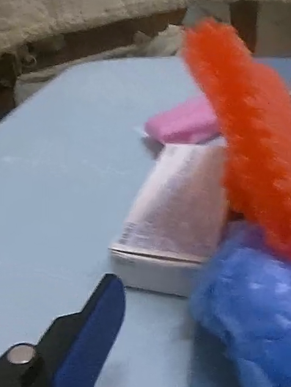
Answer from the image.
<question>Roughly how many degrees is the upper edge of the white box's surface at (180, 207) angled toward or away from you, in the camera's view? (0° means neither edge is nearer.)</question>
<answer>away by 48°</answer>
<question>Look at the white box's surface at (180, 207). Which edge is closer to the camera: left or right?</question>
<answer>right</answer>
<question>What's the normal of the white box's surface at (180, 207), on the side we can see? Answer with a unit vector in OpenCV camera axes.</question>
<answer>x=-0.17, y=-0.76, z=-0.62</answer>
